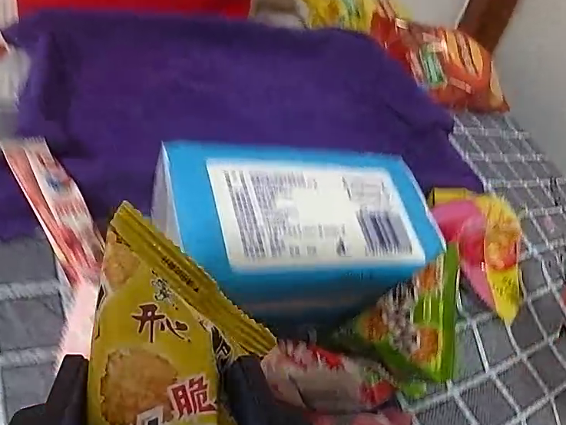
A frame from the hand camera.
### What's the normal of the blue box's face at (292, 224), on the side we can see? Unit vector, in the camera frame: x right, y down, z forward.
(0.34, -0.60, -0.72)

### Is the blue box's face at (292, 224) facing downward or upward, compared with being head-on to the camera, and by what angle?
39° up

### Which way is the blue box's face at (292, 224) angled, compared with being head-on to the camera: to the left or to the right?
Right

